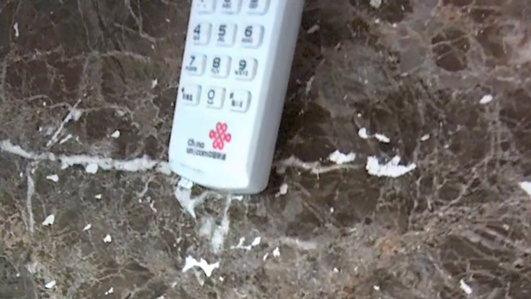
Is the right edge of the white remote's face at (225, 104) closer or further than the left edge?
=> Closer
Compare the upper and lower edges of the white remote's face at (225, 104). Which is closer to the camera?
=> Lower
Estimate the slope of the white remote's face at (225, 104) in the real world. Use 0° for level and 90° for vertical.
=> 15°
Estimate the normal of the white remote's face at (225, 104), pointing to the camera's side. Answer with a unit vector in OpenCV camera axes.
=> x=-0.55, y=-0.32, z=-0.77
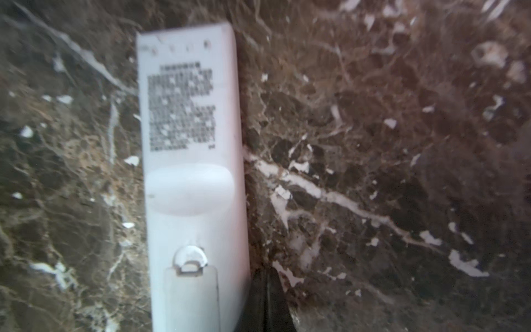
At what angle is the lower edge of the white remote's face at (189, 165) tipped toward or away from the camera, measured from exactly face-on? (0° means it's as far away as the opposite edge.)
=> 3° toward
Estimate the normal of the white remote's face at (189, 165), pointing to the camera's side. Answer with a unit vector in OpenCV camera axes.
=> x=-0.06, y=-0.04, z=-1.00
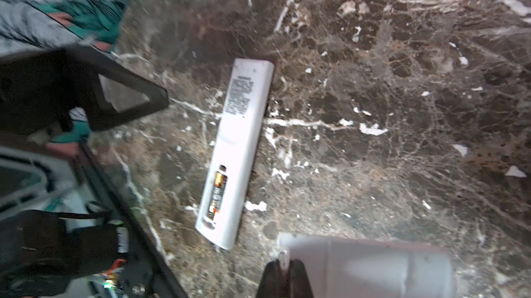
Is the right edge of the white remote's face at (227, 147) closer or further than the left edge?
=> Closer
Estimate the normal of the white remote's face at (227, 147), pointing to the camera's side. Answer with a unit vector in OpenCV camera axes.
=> x=-0.65, y=-0.08, z=-0.75
